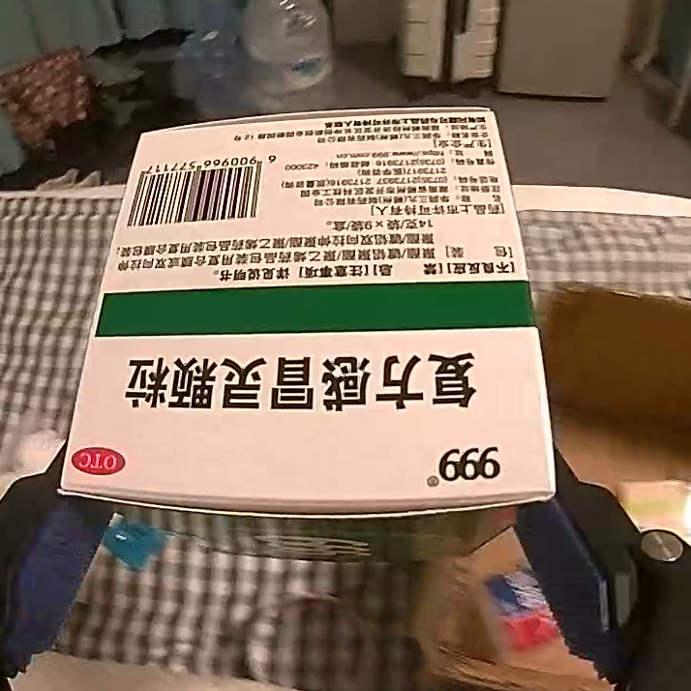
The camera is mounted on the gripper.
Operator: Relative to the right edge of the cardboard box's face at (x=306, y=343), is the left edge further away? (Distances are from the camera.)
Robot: yes
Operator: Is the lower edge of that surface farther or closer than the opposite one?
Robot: closer
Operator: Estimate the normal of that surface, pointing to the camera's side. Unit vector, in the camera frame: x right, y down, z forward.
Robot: [-0.09, -0.37, -0.92]
